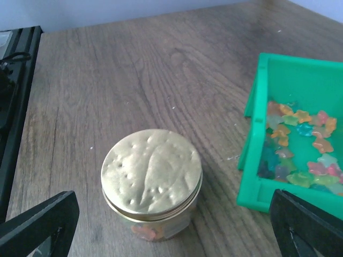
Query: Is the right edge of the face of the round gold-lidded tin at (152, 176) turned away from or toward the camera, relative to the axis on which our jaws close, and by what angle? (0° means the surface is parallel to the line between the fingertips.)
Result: 0 degrees
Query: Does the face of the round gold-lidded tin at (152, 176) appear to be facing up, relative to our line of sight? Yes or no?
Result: yes
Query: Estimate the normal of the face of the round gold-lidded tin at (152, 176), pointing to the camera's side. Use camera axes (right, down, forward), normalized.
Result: (-0.01, -0.67, -0.74)
